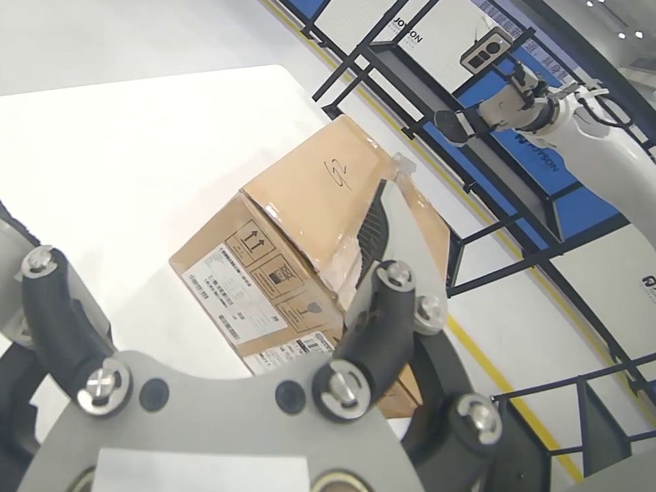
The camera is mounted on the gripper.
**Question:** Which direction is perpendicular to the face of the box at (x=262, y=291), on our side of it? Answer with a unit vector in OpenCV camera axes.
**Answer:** (-0.36, 0.49, -0.79)

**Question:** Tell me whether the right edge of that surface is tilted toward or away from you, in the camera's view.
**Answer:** Toward me

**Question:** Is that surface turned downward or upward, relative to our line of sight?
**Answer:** Downward

